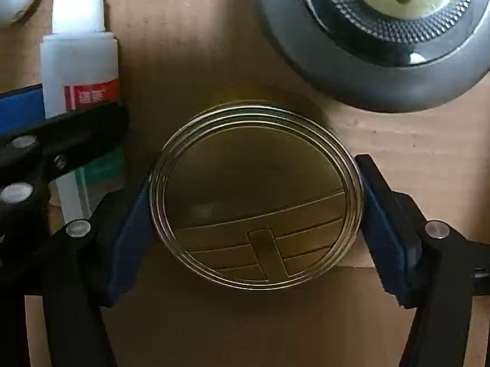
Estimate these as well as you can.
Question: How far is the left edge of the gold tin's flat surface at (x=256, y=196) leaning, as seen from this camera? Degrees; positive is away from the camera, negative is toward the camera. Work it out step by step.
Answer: Normal (right, down, forward): [-0.09, 0.41, -0.91]
Result: 4

